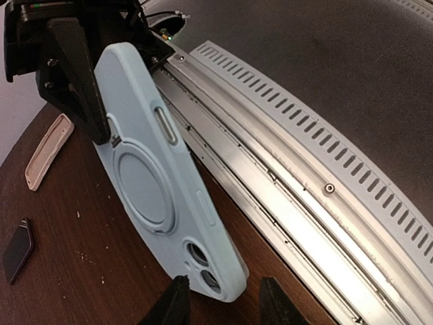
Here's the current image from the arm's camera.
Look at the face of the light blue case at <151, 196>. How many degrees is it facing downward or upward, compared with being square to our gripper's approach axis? 3 degrees down
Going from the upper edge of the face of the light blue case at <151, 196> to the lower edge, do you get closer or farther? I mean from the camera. farther
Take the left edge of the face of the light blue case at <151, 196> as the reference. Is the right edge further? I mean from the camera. no
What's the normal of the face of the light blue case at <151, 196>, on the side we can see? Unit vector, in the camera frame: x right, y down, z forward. [-0.58, 0.36, -0.73]
